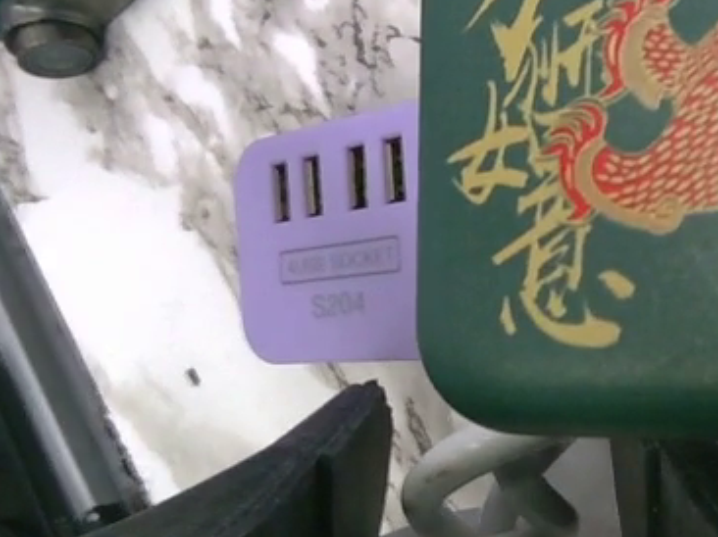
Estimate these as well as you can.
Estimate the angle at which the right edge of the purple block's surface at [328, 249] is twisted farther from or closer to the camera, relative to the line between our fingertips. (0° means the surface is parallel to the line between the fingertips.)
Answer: closer to the camera by 30°
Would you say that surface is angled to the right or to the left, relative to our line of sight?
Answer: to the left
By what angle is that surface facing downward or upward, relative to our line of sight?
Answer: upward by 4°
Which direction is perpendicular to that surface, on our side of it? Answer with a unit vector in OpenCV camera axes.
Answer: [-0.68, -0.03, -0.73]
